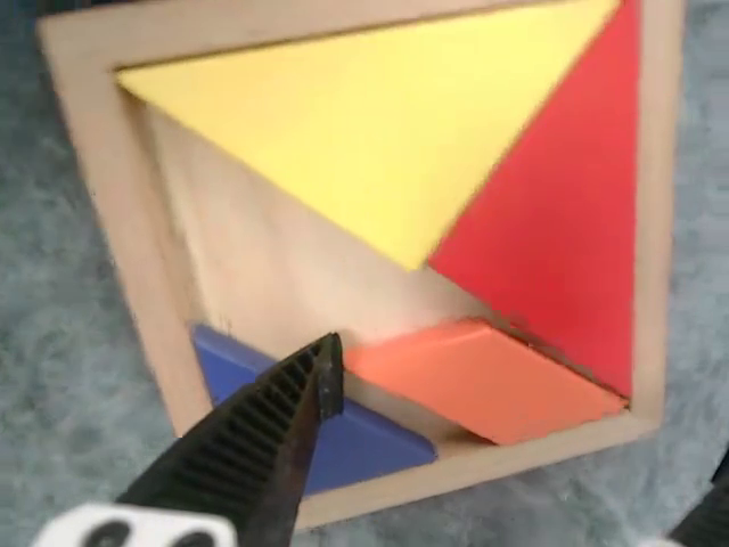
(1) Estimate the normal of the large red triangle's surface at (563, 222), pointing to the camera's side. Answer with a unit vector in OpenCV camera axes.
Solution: x=0.16, y=0.31, z=-0.94
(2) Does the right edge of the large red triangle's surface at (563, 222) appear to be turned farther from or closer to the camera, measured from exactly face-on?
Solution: farther from the camera
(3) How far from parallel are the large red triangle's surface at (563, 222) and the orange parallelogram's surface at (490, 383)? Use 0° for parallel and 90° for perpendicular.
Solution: 3 deg
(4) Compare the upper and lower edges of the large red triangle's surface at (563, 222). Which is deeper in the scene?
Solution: the lower edge
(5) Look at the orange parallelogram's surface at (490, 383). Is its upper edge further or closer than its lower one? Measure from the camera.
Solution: closer
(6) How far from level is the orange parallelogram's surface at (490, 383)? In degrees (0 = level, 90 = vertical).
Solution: 2 deg
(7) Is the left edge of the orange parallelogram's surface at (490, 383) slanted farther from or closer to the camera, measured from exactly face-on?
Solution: closer to the camera
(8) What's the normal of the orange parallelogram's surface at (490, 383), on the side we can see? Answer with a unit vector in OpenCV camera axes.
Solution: x=0.14, y=0.35, z=-0.93
